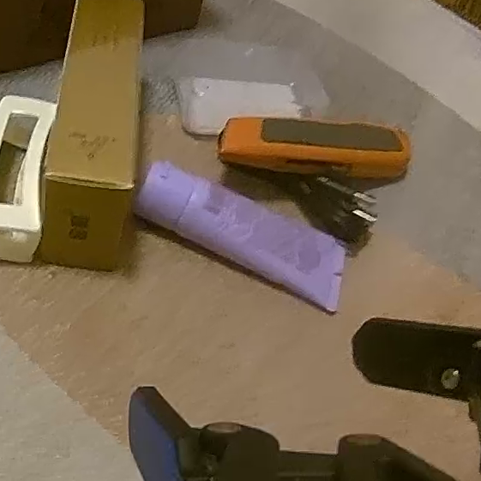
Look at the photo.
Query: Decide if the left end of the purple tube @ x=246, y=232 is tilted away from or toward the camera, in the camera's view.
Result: toward
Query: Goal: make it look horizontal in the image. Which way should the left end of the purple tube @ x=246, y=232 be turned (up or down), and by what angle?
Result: turn it 26 degrees down
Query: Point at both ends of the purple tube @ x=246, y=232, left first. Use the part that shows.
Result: x=142, y=182 and x=348, y=284
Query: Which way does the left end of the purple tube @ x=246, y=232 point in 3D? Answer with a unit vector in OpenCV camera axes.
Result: x=-0.87, y=-0.42, z=-0.25
